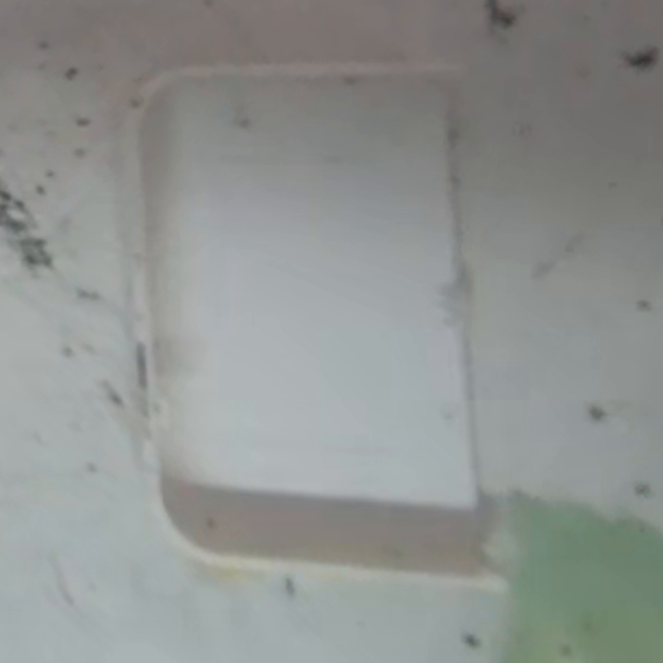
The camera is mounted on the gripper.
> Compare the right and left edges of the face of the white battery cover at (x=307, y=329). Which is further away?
right
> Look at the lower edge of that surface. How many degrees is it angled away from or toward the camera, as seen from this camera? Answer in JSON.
{"direction": "away", "degrees": 9}
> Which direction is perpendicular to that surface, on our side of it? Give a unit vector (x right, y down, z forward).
x=0.23, y=0.14, z=-0.96
